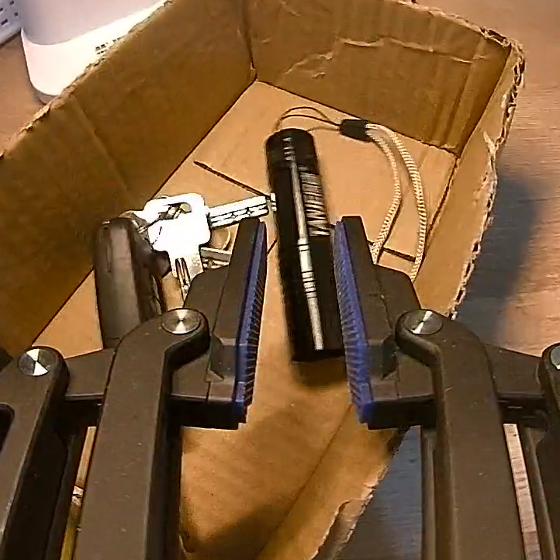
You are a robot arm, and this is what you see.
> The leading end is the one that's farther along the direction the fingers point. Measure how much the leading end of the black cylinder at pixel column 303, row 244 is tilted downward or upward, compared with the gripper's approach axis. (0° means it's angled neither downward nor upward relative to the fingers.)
Up by 33 deg.
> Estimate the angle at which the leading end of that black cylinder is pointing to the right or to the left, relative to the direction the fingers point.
Left by 8 deg.
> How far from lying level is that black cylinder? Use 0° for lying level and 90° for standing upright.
0 deg.
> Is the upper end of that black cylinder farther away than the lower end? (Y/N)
Y
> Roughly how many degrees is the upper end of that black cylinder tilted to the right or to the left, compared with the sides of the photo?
Left by 8 deg.
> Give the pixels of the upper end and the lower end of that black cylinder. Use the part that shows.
column 287, row 129 and column 319, row 359
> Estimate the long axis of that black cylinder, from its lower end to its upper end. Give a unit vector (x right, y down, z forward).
x=-0.10, y=-0.93, z=0.36
